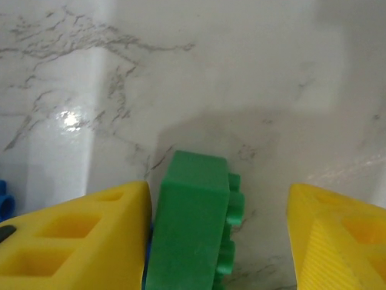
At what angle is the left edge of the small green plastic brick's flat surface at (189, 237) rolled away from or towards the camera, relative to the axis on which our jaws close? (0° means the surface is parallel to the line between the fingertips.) 0 degrees.
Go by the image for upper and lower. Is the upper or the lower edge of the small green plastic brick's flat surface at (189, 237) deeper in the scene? The lower edge.
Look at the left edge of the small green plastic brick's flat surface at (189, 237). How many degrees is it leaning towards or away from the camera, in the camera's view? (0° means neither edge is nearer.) Away from the camera by 7 degrees.
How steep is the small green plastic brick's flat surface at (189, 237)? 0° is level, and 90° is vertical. 2 degrees.
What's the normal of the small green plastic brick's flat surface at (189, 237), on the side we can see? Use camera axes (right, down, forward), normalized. x=-0.10, y=0.25, z=-0.96
